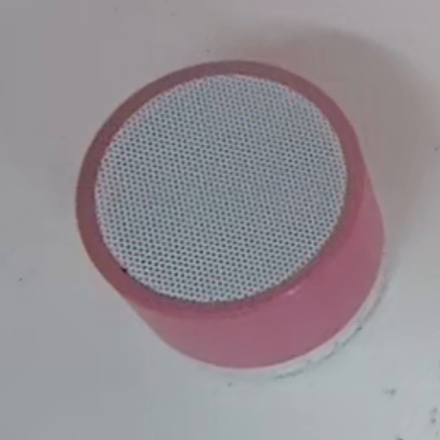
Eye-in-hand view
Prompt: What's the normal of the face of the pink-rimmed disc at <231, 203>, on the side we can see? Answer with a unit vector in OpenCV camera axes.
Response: (-0.18, -0.32, -0.93)

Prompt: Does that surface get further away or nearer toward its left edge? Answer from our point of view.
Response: further away

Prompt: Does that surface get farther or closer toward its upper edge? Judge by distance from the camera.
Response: farther

